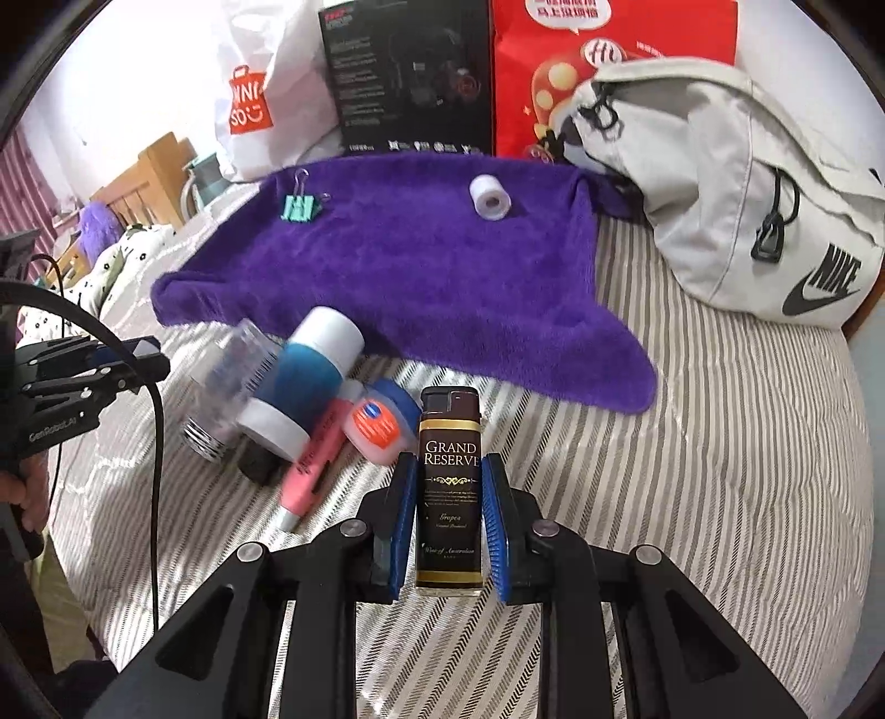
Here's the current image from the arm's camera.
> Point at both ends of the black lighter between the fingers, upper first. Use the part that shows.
(451,386) and (447,589)
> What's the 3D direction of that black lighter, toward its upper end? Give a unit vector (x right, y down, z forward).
(0.03, -0.83, 0.56)
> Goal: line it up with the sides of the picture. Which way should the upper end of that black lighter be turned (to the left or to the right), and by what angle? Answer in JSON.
{"turn": "left", "degrees": 1}
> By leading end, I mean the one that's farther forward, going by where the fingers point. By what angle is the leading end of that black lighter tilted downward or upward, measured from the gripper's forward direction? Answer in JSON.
{"direction": "up", "degrees": 44}
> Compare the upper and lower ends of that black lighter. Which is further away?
Upper
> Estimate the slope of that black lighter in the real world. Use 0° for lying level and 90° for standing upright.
0 deg
